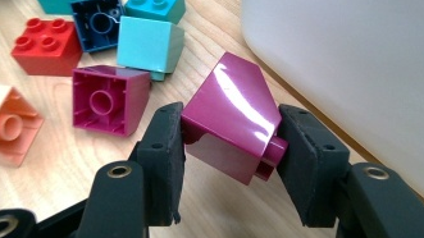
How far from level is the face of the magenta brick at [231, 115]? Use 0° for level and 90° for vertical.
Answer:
6 degrees.
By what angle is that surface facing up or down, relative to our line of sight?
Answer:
Up by 37 degrees.
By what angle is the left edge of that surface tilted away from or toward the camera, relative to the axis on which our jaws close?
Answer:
Toward by 2 degrees.
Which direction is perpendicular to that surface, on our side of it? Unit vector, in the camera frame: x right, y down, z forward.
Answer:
[0.06, -0.59, -0.81]
